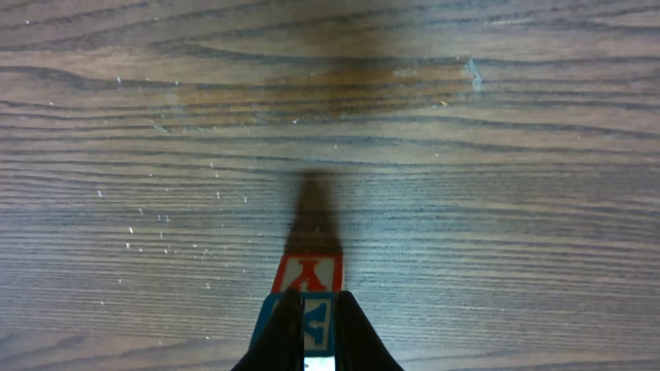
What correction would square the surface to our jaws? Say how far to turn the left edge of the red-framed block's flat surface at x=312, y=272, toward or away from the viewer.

0°

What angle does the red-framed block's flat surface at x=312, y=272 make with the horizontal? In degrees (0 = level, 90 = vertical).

89°

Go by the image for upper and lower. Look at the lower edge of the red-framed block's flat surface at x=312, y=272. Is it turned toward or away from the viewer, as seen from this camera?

toward

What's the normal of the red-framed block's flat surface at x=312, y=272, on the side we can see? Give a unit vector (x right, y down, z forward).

(0.01, -0.90, -0.43)

